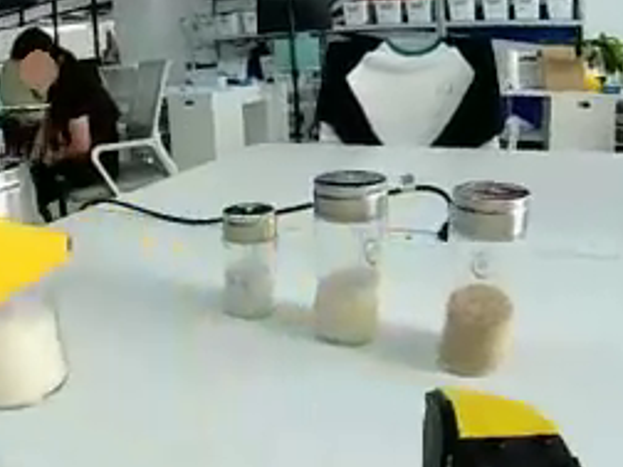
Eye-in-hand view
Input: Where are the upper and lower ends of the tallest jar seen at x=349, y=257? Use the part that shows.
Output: x=354, y=171 and x=340, y=343
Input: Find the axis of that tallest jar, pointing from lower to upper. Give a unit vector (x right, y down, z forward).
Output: [0.04, -0.95, -0.32]
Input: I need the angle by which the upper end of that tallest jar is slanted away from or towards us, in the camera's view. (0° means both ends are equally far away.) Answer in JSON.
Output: {"direction": "towards", "degrees": 22}
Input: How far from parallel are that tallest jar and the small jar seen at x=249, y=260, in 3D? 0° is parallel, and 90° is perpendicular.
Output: 1 degree.
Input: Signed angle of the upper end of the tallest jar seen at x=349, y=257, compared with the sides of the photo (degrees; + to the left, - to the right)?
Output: -4
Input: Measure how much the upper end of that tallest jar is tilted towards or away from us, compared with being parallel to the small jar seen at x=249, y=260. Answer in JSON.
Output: {"direction": "towards", "degrees": 1}
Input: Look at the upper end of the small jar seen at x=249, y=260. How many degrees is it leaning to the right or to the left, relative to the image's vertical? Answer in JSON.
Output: {"direction": "right", "degrees": 2}
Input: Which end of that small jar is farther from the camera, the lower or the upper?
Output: The lower end.
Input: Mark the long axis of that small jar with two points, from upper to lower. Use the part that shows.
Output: x=250, y=203 and x=246, y=317
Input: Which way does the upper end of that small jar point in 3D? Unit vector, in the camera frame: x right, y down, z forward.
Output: [0.06, -0.95, -0.30]
